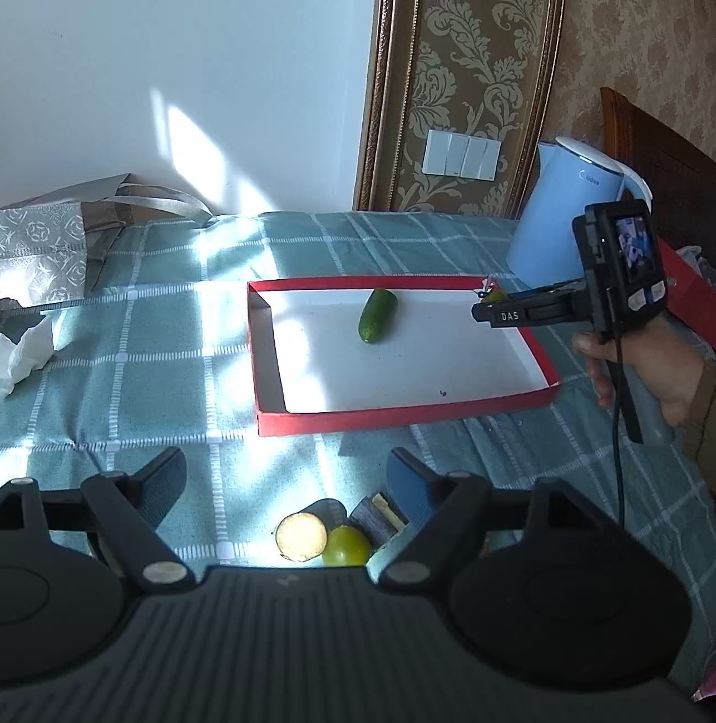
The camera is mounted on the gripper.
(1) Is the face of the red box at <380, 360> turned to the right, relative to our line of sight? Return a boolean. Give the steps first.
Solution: Normal (right, down, forward): x=0.17, y=-0.67, z=-0.72
Result: True
